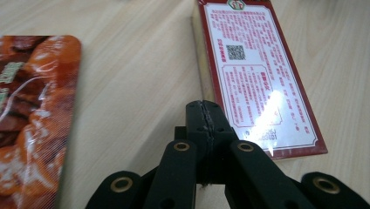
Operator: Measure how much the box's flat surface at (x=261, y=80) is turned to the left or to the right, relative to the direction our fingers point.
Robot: 9° to the right
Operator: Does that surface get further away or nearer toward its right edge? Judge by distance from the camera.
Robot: Further away
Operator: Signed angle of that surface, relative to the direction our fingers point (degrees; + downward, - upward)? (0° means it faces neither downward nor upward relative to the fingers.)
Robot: -40
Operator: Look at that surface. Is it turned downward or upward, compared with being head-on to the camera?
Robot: Upward
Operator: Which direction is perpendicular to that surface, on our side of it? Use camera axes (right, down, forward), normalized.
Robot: x=0.12, y=-0.39, z=-0.91
